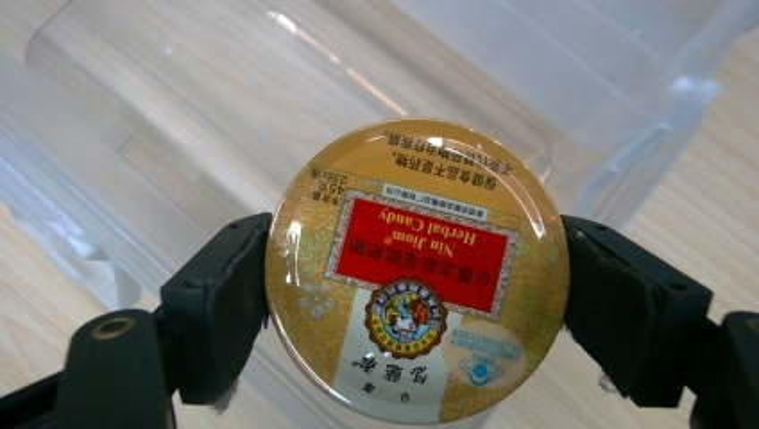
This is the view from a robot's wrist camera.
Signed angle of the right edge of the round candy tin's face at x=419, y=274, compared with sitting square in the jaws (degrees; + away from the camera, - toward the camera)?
-1
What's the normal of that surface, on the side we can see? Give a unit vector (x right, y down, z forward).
(0.00, -0.08, -1.00)
